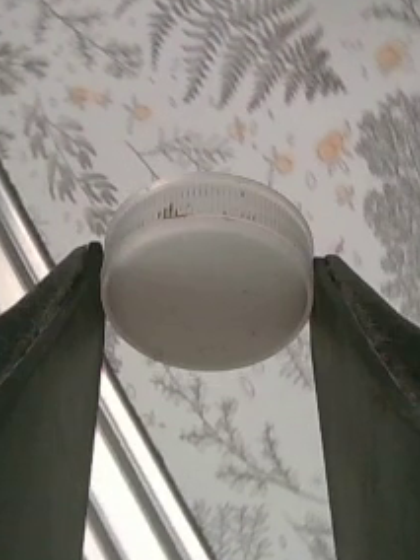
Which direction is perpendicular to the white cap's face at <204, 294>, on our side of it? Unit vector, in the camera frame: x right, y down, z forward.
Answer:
x=0.01, y=0.67, z=-0.74
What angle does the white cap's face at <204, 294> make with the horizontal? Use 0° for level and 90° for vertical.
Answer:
49°
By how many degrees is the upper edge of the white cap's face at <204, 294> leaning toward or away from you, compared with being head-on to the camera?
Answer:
toward by 43°
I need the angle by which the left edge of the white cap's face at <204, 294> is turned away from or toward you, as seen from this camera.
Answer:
0°
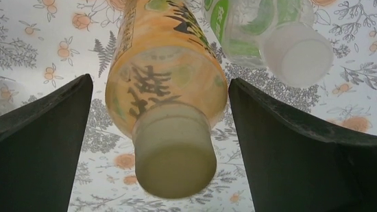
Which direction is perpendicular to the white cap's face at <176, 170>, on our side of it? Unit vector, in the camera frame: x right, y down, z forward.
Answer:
x=0.13, y=0.56, z=-0.82
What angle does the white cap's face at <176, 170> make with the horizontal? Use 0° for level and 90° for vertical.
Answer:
3°
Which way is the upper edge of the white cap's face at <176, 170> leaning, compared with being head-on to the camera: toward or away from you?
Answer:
toward
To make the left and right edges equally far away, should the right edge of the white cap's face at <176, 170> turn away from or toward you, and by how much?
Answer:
turn it toward me by 8°
